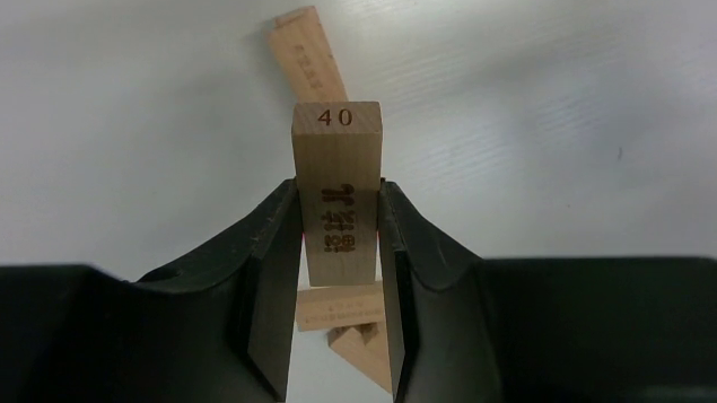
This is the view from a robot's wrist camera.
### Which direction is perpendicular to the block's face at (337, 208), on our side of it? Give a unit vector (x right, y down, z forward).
x=0.02, y=0.73, z=-0.68

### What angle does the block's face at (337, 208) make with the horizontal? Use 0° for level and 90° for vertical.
21 degrees

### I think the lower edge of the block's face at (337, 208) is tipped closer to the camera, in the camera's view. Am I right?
no

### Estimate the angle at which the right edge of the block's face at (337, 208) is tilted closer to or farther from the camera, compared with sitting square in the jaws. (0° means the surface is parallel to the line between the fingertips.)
1 degree farther from the camera

